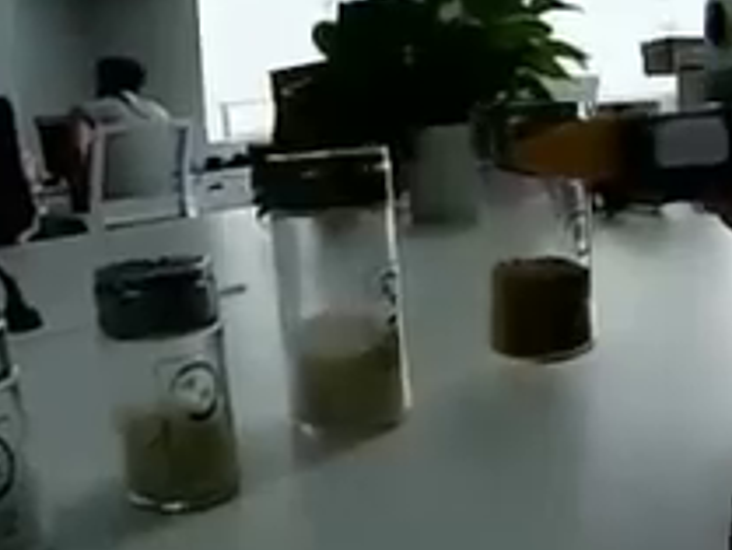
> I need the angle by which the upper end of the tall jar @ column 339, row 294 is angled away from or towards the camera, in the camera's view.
14 degrees towards
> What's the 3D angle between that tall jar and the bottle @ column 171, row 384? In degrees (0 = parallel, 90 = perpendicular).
3 degrees
